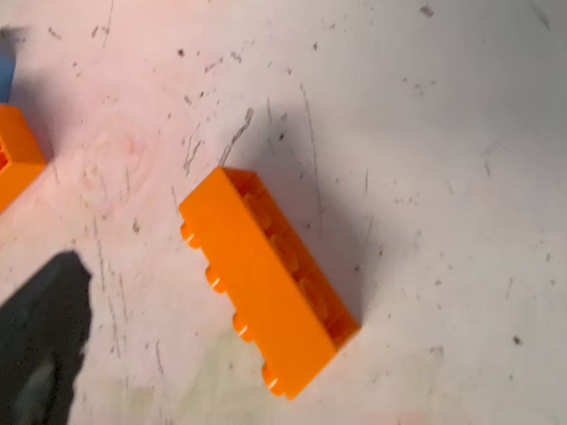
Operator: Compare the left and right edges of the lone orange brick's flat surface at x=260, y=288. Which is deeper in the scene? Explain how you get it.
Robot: Normal (right, down, forward): x=-0.31, y=-0.01, z=-0.95
Result: the left edge
